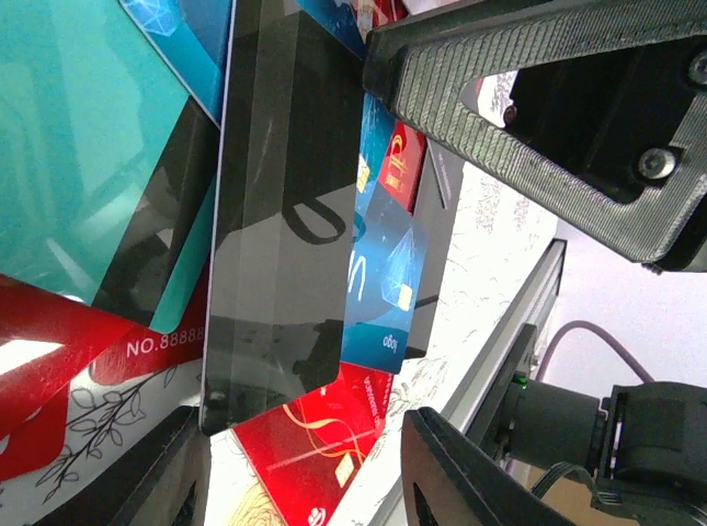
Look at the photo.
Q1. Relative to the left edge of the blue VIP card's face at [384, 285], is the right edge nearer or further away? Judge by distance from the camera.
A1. Further away

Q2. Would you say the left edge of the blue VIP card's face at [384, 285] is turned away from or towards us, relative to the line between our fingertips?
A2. Towards

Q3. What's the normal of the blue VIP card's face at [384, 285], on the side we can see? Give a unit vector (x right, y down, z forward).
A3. x=0.87, y=0.11, z=-0.47

